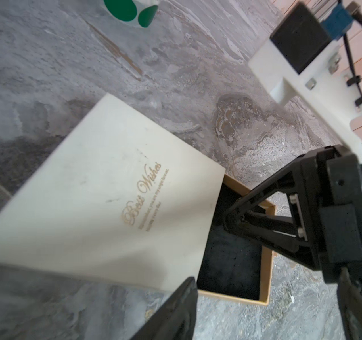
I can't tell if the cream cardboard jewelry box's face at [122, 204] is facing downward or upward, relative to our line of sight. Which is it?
Upward
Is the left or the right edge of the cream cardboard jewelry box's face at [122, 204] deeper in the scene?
The right edge
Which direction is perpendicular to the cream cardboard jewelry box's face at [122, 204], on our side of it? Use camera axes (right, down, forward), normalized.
(0.41, -0.35, -0.84)
